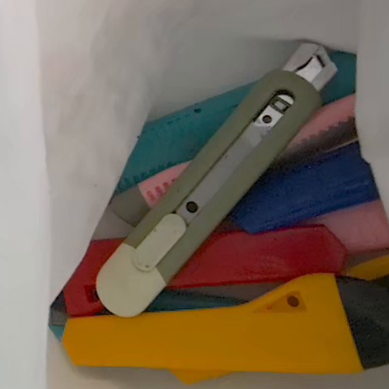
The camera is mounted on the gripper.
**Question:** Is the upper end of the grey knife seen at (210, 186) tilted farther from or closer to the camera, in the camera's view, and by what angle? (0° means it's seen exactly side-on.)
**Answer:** Farther by 2°.

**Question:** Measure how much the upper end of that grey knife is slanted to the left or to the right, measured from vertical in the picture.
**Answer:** Right by 40°.

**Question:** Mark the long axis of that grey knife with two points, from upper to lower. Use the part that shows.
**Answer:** (325, 48) and (107, 308)

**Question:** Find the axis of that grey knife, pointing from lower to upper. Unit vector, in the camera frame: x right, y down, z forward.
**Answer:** (0.62, -0.78, 0.01)

